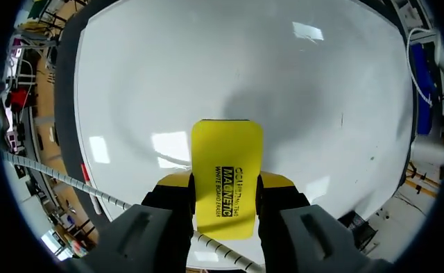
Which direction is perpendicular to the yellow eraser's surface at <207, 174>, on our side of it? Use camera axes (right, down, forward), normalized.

(-0.04, 0.13, -0.99)

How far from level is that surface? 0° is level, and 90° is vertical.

6°.

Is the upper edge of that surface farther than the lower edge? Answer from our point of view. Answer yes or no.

No.

